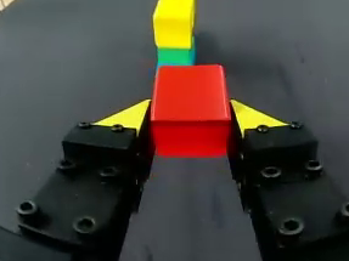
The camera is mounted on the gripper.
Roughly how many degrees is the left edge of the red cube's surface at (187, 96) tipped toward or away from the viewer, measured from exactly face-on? 0 degrees
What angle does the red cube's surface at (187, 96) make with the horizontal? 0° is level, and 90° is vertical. 2 degrees
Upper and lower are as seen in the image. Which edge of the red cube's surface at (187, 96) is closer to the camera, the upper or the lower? lower
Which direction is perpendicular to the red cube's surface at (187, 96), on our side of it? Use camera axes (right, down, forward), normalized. [-0.04, -0.56, -0.83]
